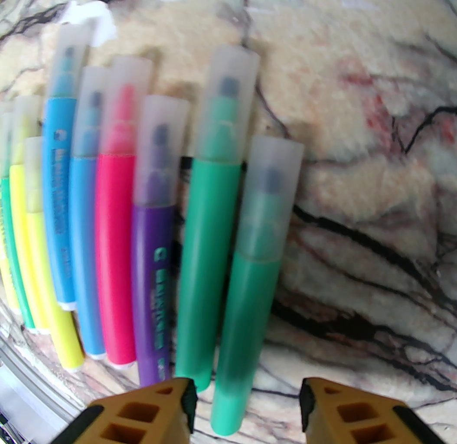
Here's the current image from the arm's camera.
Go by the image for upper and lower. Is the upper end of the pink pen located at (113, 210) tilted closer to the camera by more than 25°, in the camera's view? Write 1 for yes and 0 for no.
0
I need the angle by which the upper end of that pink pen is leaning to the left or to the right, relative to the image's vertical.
1° right.
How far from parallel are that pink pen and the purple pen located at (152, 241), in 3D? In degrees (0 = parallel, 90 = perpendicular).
2°.
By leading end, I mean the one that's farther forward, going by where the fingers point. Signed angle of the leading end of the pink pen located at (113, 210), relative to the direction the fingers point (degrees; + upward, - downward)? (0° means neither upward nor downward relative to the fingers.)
75
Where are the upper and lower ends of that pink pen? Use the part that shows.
(131, 56) and (123, 366)
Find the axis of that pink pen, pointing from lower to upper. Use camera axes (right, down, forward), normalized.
x=0.10, y=-0.97, z=-0.21
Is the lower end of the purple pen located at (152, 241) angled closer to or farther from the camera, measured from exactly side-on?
Farther.
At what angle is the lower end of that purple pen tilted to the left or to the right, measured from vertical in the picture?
2° left.
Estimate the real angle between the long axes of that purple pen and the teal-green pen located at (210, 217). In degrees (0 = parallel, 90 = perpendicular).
3°.
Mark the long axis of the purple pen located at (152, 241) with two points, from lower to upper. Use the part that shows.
(156, 386) and (166, 96)
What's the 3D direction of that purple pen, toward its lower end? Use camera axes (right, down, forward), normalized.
x=-0.11, y=0.97, z=0.23
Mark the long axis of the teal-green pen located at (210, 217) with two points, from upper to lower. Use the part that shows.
(240, 46) and (191, 390)
